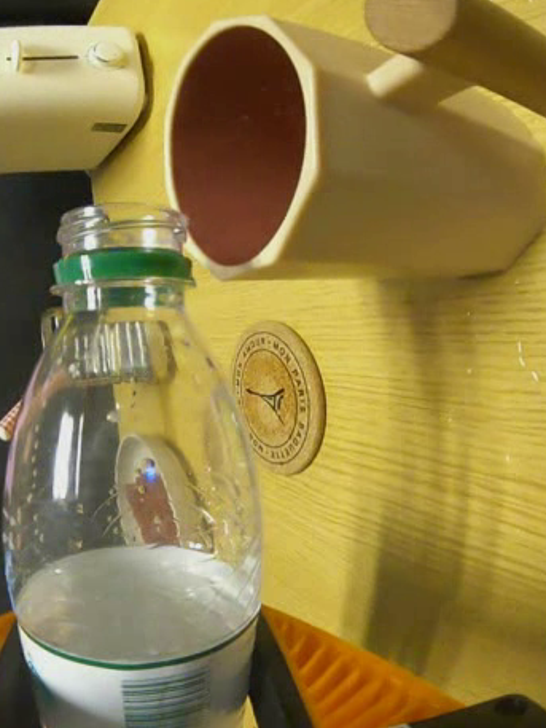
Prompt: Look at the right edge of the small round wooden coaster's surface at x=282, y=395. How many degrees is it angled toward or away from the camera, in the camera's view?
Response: 50° toward.

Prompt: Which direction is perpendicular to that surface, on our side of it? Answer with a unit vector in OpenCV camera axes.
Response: x=-0.78, y=-0.02, z=-0.63

